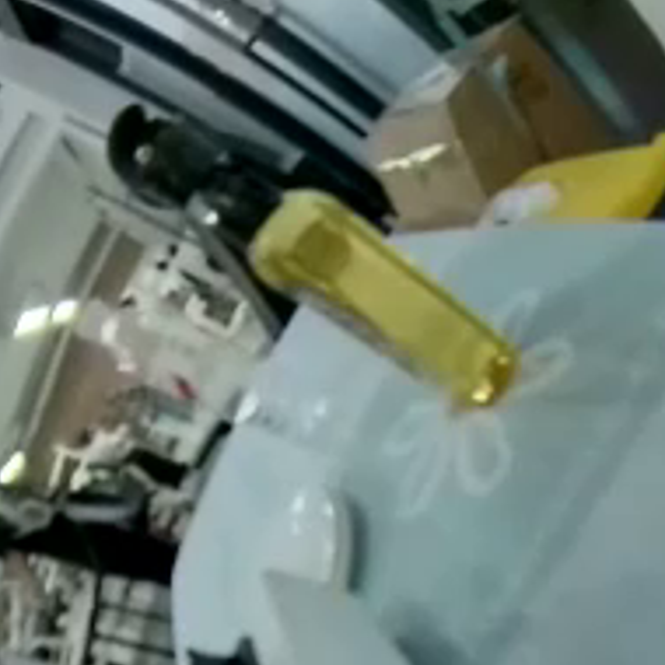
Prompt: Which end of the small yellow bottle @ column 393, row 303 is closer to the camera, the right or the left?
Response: The left end.

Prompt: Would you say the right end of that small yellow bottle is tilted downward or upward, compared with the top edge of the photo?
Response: Downward.

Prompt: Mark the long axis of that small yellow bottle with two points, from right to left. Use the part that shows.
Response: column 505, row 390 and column 268, row 217

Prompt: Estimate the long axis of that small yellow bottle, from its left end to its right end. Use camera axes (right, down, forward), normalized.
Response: [0.82, 0.52, 0.22]

